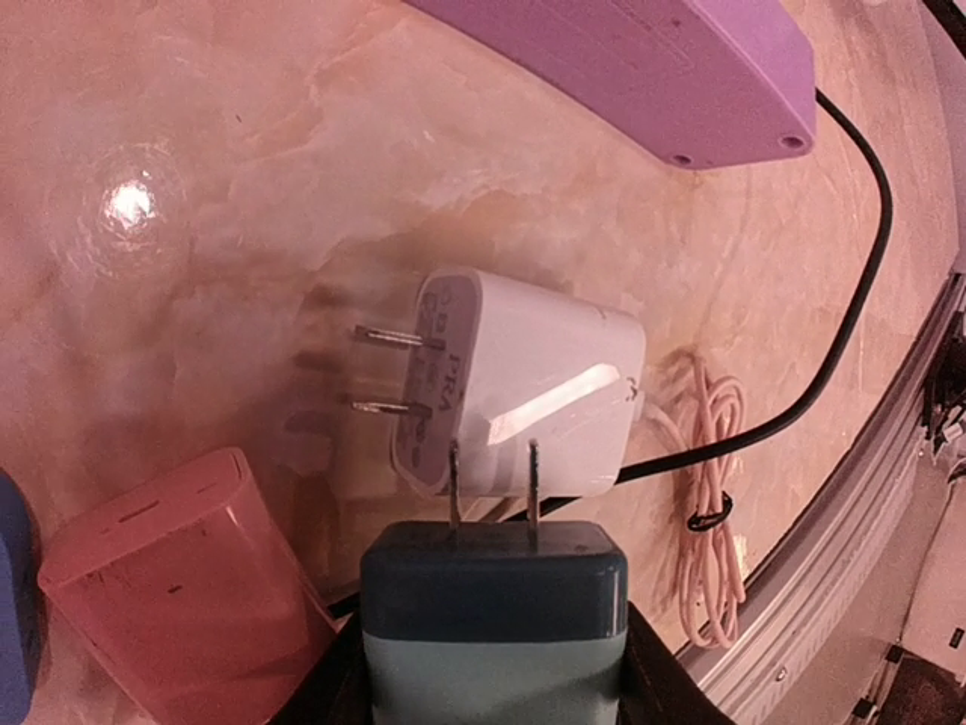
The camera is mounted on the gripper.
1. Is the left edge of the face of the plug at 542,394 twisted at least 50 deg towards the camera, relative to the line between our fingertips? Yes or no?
no
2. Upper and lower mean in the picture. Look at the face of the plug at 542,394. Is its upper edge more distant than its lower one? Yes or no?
no
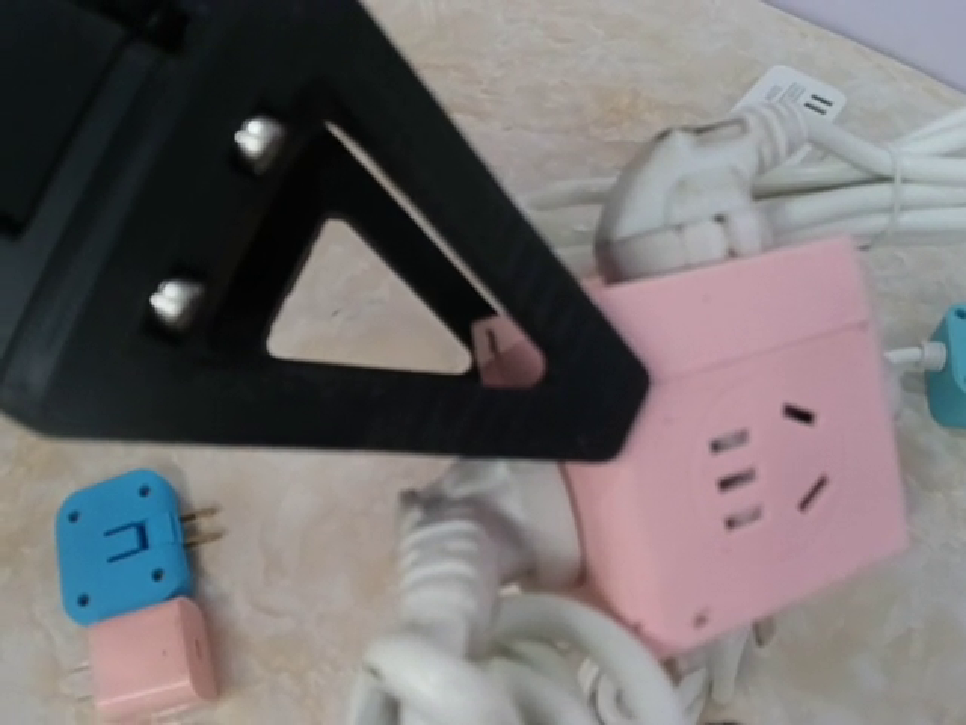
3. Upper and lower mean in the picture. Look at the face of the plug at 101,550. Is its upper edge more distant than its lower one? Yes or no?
yes
